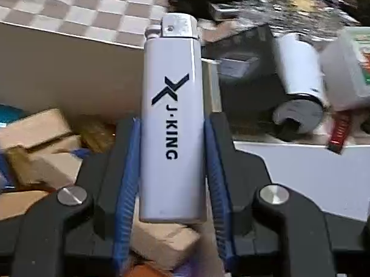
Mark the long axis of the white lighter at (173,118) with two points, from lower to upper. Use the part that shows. (170,222) and (176,13)
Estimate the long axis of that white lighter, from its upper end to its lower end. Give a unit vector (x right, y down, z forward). (-0.01, 0.95, -0.31)
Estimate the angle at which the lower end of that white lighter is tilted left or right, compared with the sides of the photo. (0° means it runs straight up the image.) 2 deg left
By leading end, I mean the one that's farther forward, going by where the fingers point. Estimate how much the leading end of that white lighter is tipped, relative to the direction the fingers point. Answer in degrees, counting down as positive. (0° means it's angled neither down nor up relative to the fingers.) -40
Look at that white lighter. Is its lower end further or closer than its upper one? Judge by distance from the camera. closer
